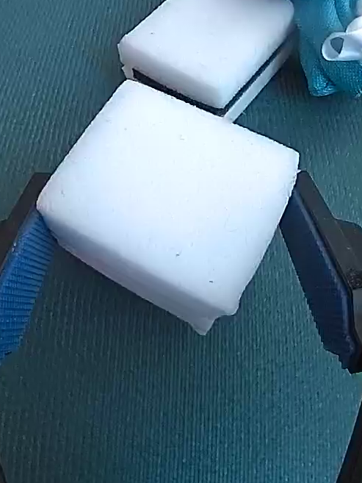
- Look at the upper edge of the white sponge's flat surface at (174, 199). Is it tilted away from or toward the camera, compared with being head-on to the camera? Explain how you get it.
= Normal (right, down, forward): [0.06, -0.25, -0.97]
Result: away
